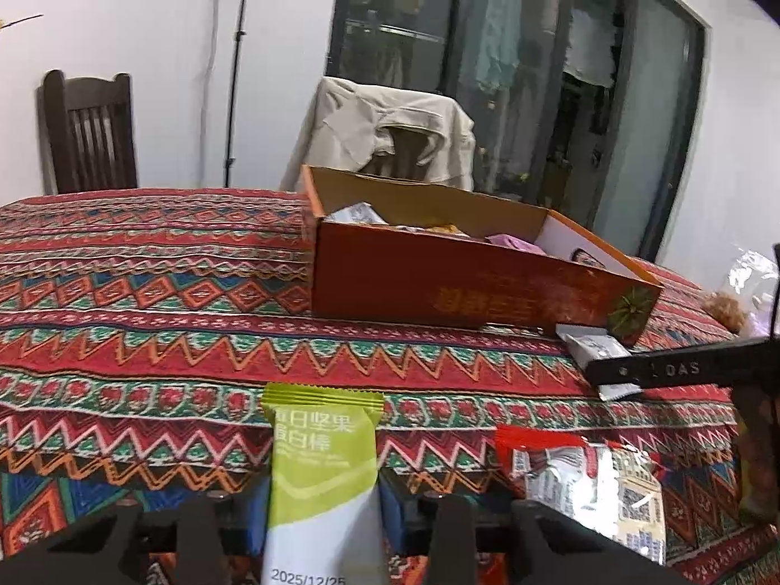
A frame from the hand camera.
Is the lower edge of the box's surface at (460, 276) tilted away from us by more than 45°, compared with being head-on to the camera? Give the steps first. Normal (right, down, forward): x=0.20, y=0.50, z=-0.84
Result: No.
